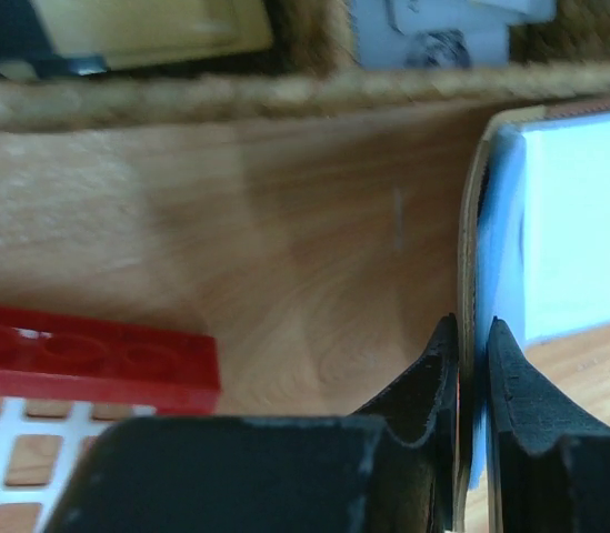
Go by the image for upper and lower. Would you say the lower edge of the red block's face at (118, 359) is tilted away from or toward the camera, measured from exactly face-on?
Toward.
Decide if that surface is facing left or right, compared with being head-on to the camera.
Right.
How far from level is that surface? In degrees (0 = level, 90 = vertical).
80 deg.
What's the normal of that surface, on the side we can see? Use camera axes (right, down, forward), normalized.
[0.32, -0.86, -0.39]
